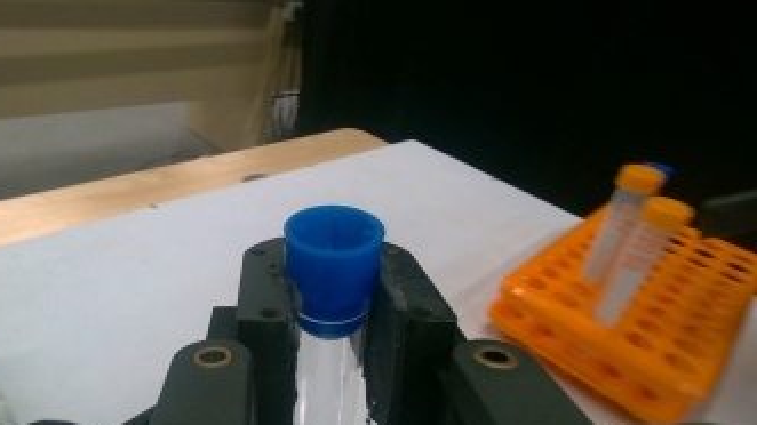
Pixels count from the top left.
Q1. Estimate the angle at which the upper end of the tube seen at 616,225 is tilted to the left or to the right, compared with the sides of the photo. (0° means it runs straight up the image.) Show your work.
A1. Ends: upper 648,163; lower 586,281
Result: to the right by 28°

